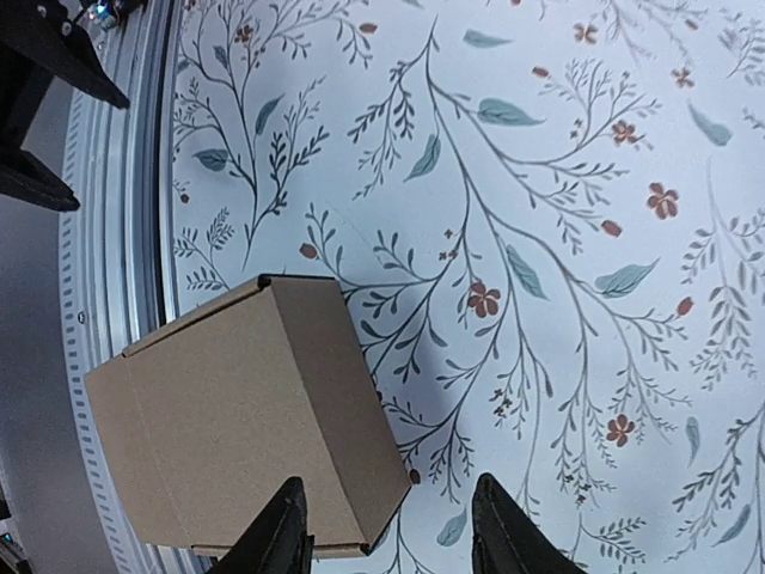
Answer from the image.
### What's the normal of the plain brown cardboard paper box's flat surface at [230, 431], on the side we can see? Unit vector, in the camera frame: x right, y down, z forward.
[-0.34, -0.01, -0.94]

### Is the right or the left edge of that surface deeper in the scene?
the left edge

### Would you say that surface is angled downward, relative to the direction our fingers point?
no

